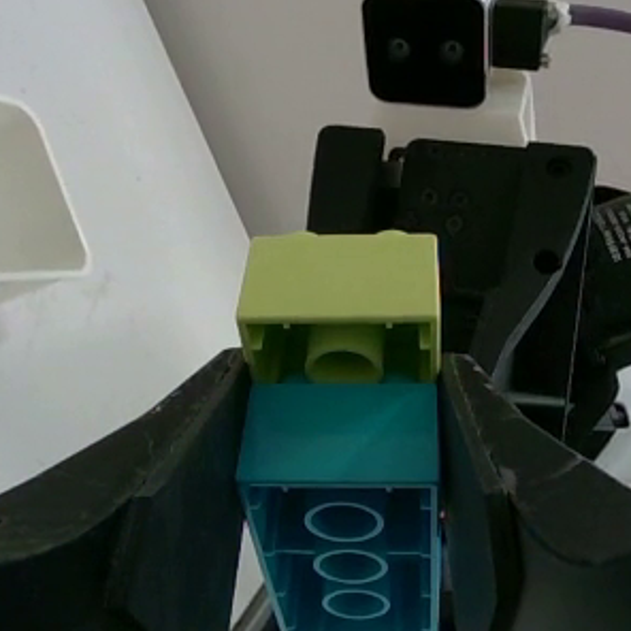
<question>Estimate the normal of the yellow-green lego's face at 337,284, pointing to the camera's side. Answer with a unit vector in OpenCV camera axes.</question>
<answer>(-0.12, -0.69, -0.71)</answer>
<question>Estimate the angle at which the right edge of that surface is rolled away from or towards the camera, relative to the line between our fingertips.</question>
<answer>3 degrees towards the camera</answer>
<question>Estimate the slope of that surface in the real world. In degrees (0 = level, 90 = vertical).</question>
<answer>68 degrees</answer>
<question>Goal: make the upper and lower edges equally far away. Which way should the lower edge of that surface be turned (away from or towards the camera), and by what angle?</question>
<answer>Turn it 46 degrees away from the camera</answer>
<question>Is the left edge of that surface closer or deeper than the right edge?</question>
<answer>Deeper</answer>
